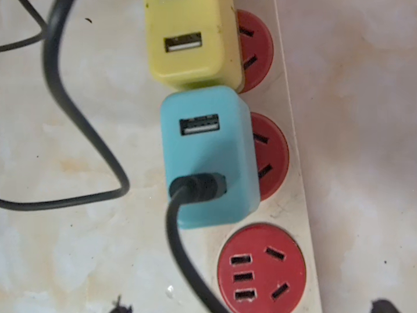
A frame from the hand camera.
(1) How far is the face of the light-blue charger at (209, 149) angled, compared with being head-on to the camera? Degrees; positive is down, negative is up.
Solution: -5
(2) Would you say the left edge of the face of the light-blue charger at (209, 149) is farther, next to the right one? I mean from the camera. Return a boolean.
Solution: True
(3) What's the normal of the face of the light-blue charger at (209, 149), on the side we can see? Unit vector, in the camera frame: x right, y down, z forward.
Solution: x=-0.20, y=-0.06, z=-0.98
